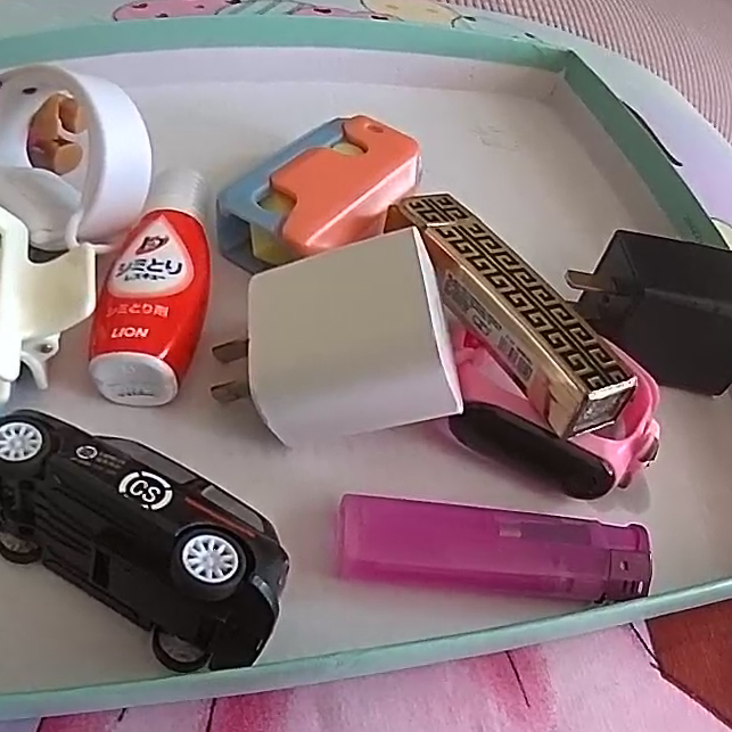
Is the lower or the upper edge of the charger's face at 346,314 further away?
upper

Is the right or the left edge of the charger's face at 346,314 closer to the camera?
right

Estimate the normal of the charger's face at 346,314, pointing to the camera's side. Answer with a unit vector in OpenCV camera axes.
(-0.31, -0.50, -0.81)

